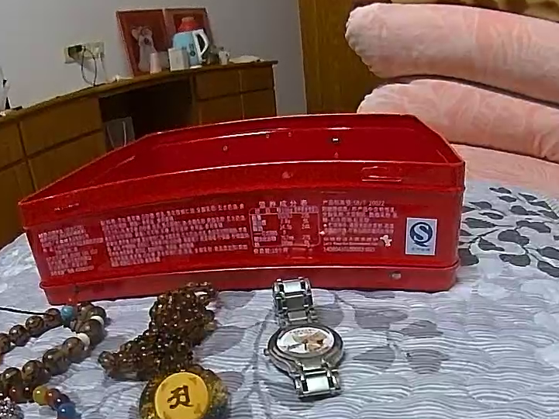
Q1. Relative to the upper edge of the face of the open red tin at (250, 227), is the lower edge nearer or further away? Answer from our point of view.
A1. Further away

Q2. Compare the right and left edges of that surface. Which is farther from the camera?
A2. The left edge

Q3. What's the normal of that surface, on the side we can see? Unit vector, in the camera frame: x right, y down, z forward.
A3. x=-0.14, y=0.29, z=-0.95

